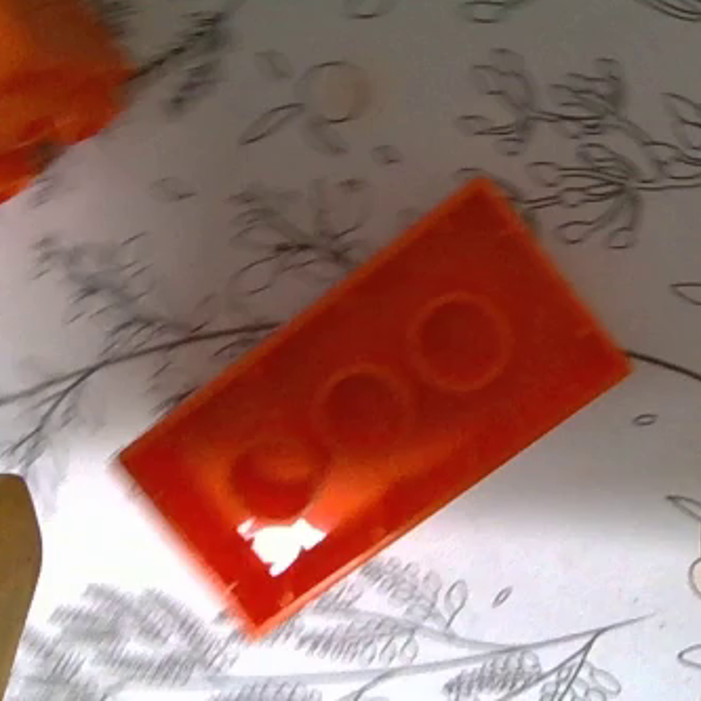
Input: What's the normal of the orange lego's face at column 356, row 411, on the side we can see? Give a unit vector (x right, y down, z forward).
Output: [-0.10, 0.31, -0.95]
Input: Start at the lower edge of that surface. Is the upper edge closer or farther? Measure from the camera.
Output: closer
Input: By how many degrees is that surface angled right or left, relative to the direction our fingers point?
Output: 5° left
